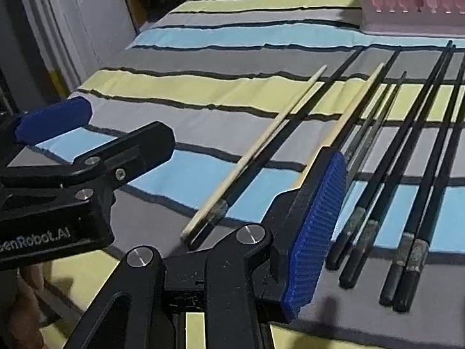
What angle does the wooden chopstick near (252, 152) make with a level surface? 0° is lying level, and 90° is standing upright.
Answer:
1°
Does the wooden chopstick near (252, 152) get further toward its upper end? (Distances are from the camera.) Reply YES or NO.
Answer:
YES
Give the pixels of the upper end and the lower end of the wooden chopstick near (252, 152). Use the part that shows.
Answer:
(327, 66) and (181, 239)
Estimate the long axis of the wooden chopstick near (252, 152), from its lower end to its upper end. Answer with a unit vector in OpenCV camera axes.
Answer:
(0.59, -0.68, 0.43)
